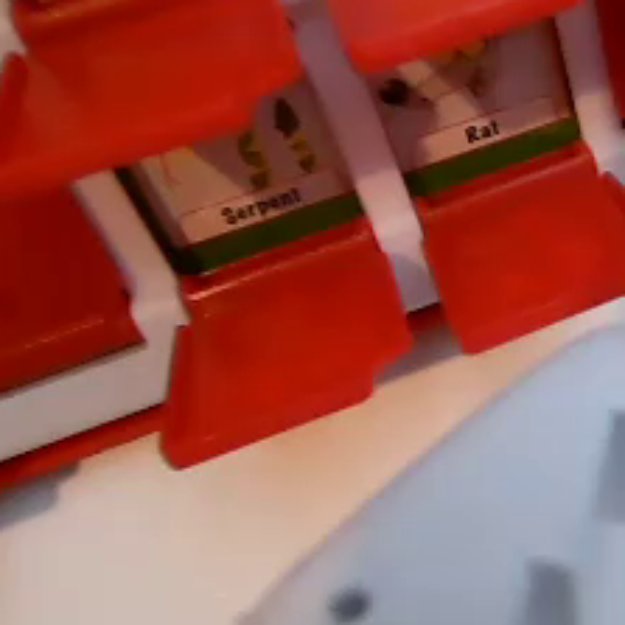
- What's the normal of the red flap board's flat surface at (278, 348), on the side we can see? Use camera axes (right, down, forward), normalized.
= x=-0.33, y=-0.81, z=-0.49
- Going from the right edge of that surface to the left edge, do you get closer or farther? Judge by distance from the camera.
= Farther.
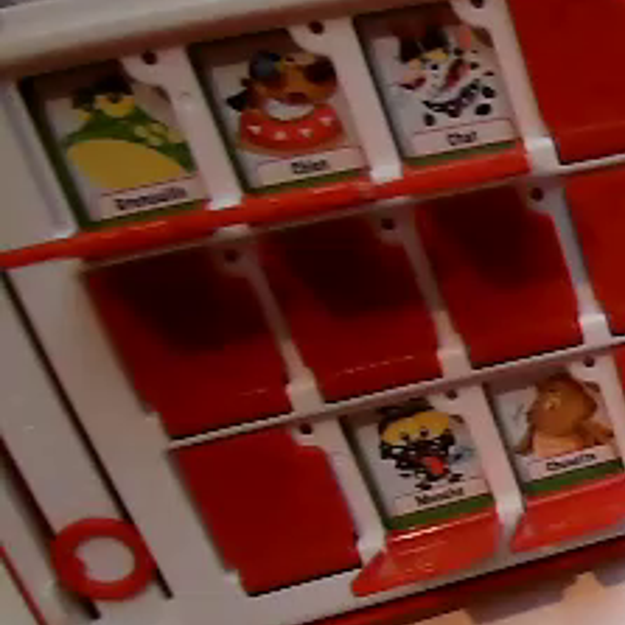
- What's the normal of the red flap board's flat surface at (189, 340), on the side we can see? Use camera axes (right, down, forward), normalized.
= x=-0.21, y=0.18, z=-0.96
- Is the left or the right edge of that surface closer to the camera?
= The right edge.
